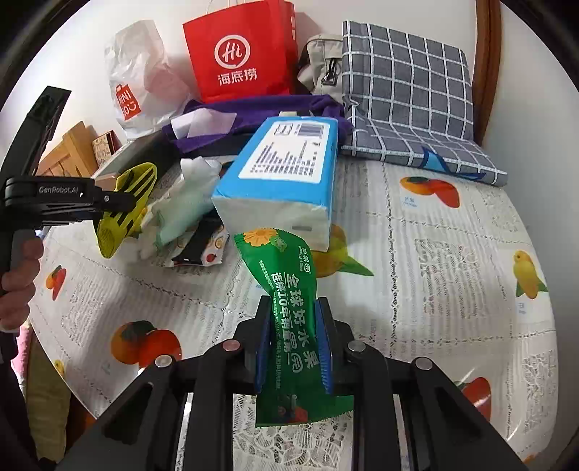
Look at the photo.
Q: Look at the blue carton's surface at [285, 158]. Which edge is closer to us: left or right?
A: right
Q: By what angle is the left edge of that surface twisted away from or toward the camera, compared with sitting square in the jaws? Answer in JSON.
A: {"direction": "away", "degrees": 4}
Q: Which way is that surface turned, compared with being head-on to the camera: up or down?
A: up
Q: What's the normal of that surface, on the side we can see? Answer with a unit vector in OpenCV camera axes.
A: x=-0.08, y=-0.62, z=-0.78
